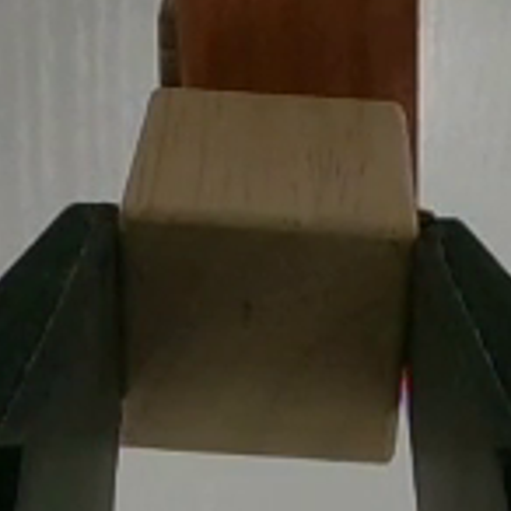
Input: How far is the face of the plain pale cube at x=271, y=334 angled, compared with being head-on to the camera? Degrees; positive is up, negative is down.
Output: -36
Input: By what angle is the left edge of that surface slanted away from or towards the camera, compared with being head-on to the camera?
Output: away by 2°
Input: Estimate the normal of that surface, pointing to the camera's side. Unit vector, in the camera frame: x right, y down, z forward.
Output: x=-0.04, y=0.54, z=-0.84
